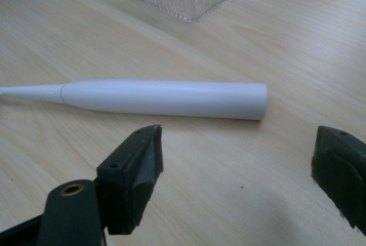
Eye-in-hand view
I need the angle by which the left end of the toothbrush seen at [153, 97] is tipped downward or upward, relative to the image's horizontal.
upward by 2°

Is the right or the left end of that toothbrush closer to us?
the right end

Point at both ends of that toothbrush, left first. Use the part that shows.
[0, 93] and [266, 100]

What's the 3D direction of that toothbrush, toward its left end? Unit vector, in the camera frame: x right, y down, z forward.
x=-0.96, y=-0.04, z=0.26

